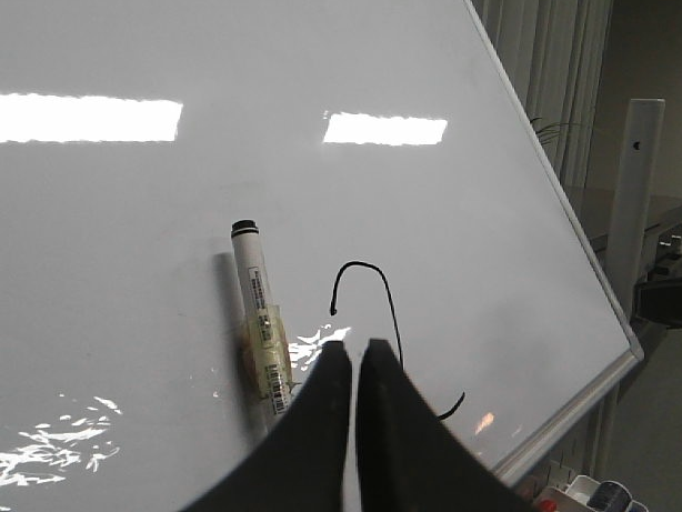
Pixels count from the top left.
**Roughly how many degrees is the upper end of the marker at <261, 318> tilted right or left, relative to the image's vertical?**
Left by 12 deg.

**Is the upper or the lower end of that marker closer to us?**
The lower end.

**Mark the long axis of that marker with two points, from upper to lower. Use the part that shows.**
<240, 220> and <284, 422>

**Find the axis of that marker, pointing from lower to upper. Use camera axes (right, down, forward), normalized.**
x=-0.26, y=-0.93, z=0.25

